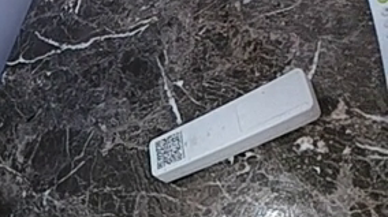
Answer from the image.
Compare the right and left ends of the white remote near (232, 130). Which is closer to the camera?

right

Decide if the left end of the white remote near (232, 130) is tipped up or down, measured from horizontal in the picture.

down

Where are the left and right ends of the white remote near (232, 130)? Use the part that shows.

(150, 167) and (313, 90)

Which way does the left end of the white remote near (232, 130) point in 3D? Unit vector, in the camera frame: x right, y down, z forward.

x=-0.83, y=0.42, z=0.37

